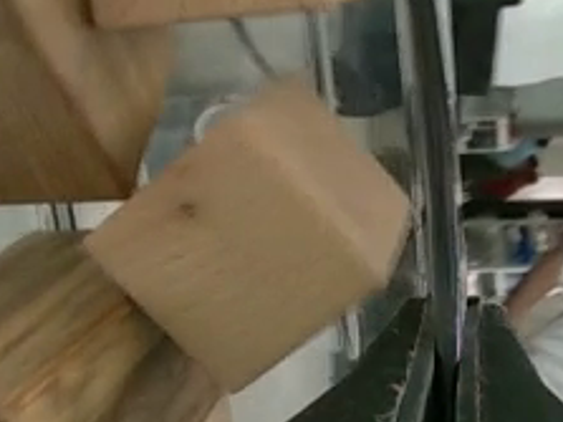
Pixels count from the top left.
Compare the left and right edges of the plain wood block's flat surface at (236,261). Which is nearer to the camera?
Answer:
right
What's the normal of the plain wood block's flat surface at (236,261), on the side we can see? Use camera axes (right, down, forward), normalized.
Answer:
x=-0.28, y=0.31, z=-0.91
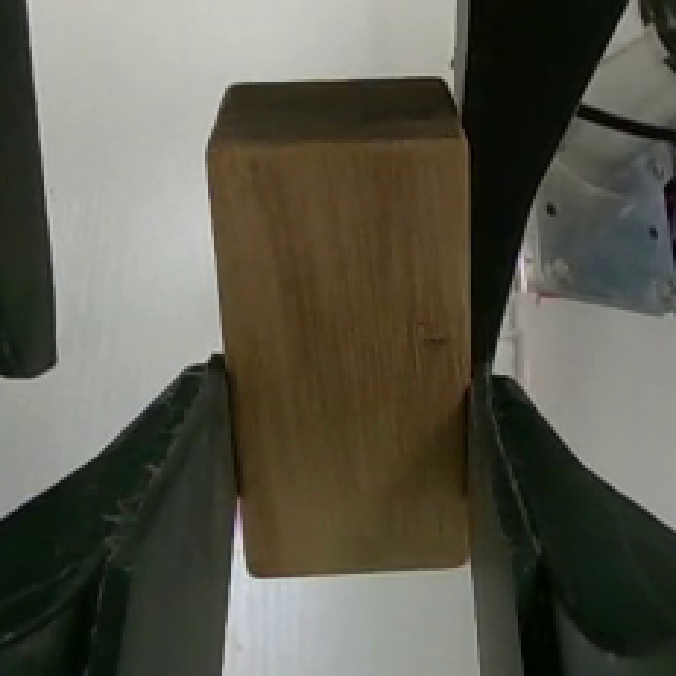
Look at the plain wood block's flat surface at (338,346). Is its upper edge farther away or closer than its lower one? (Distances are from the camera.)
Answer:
closer
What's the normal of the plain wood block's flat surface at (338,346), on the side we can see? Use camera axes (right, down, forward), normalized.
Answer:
x=0.02, y=0.44, z=-0.90
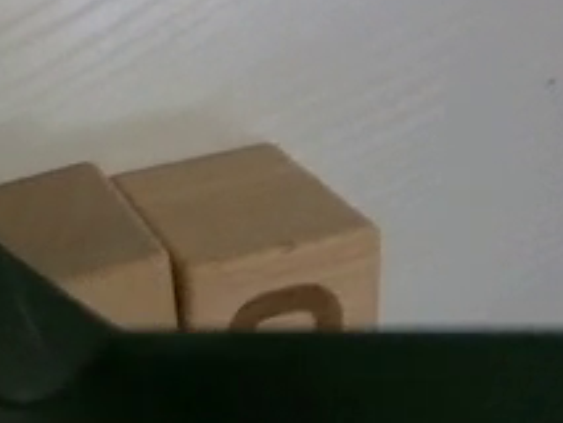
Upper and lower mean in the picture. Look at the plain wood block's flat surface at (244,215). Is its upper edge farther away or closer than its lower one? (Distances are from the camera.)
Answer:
farther away
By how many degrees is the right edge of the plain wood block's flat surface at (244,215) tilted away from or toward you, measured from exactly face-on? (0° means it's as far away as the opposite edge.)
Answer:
away by 5 degrees
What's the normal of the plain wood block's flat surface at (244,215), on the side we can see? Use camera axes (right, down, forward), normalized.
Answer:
x=0.06, y=-0.84, z=-0.54
